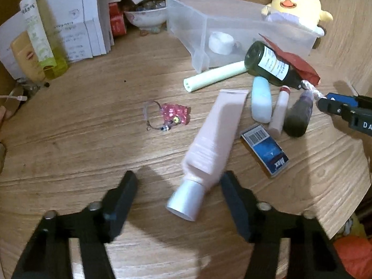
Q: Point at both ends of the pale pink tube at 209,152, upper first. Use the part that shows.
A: 236,85 and 178,216
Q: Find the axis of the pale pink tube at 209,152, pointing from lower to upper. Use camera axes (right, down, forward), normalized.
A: x=0.42, y=-0.74, z=0.53
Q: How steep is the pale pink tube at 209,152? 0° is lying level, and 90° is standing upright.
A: 3 degrees.
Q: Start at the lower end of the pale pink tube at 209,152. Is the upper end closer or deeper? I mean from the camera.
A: Deeper.
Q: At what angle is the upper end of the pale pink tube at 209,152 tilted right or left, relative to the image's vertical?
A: 24 degrees right.
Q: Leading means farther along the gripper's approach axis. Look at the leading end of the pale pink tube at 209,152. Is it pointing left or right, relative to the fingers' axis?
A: Right.
